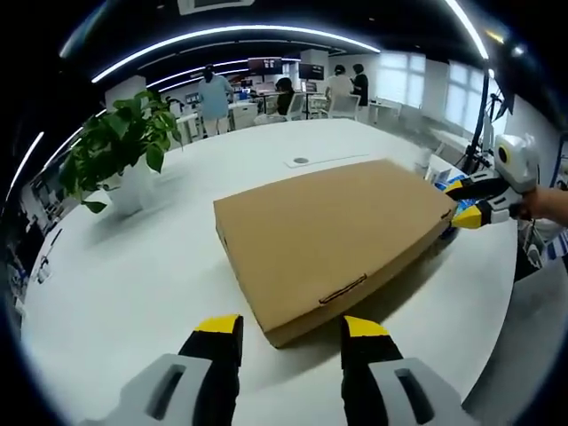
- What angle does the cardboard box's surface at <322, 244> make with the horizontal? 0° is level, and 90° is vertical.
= 2 deg
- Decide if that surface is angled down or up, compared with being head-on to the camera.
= up
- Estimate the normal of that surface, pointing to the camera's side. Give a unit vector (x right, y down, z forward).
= x=-0.03, y=-0.77, z=-0.63
